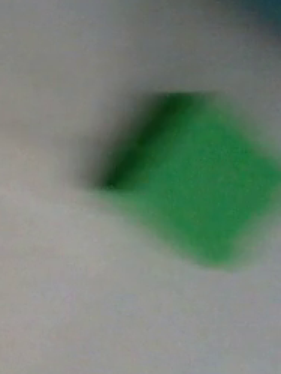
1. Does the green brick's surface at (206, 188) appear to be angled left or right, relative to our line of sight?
Right.
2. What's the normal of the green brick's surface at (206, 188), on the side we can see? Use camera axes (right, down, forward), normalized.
x=0.58, y=0.19, z=-0.80
